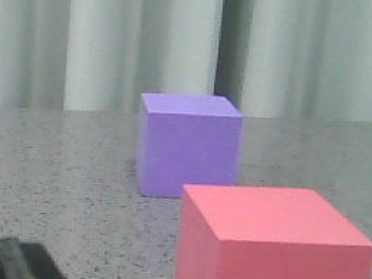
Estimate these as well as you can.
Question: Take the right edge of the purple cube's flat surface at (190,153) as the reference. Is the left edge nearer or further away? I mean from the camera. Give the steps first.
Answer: Normal (right, down, forward): x=0.15, y=0.30, z=-0.94
Result: nearer

